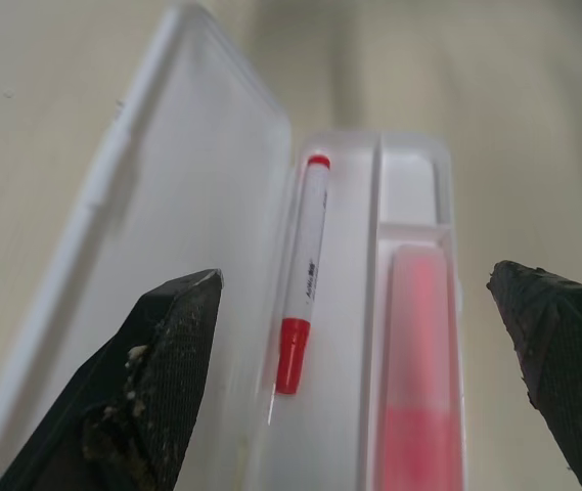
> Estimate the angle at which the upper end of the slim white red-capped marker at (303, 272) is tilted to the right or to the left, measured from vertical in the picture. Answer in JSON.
{"direction": "right", "degrees": 9}
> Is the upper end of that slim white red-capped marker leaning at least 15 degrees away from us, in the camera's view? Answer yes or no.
Yes
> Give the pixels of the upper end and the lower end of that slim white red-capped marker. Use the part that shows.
(321, 155) and (284, 393)
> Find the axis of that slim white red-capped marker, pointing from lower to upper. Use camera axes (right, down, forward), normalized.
[0.16, -0.89, 0.42]
